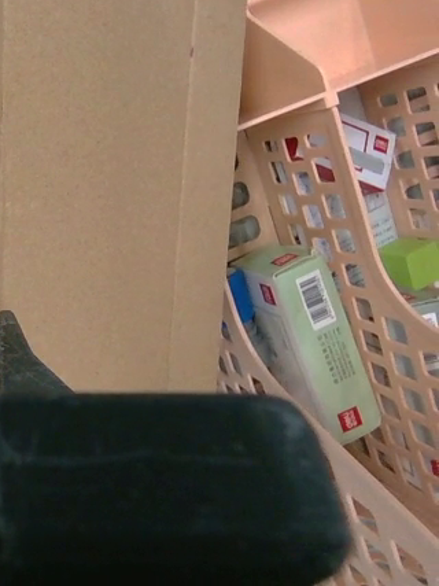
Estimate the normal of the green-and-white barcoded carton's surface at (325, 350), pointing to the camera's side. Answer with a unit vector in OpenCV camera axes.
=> (0.41, 0.16, -0.90)
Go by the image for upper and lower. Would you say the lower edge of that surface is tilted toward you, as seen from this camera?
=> No.
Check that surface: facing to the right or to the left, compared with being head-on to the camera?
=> Right.
